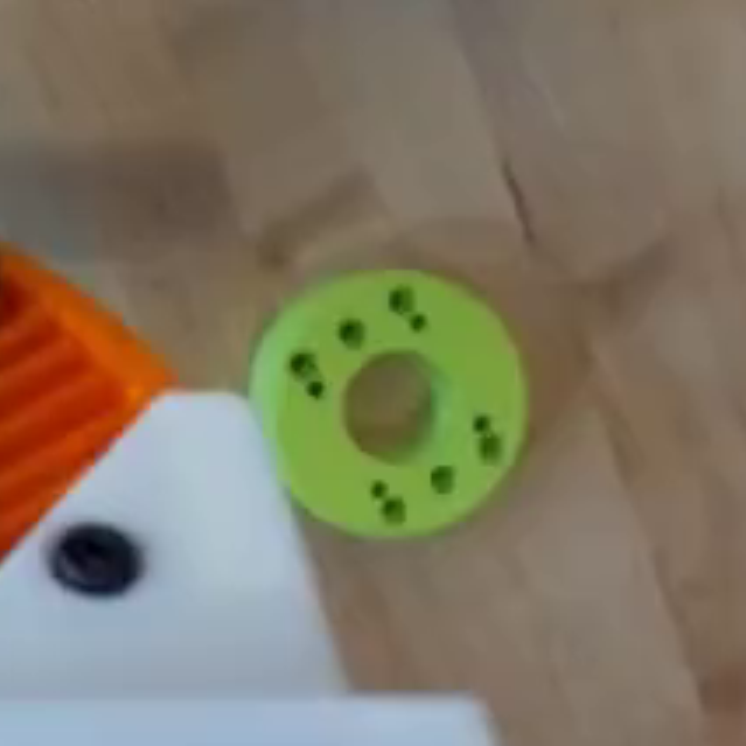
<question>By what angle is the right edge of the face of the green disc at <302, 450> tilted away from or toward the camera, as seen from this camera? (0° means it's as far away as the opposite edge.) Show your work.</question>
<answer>Normal (right, down, forward): [0.40, 0.09, -0.91]
Result: 21 deg away from the camera</answer>
